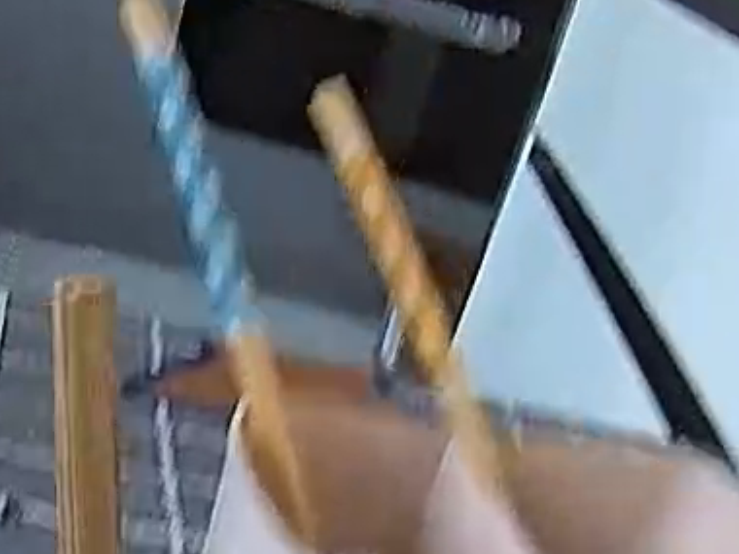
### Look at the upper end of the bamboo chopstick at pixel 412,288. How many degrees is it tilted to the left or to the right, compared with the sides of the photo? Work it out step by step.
Ends: upper 320,82; lower 495,498
Result: 23° left

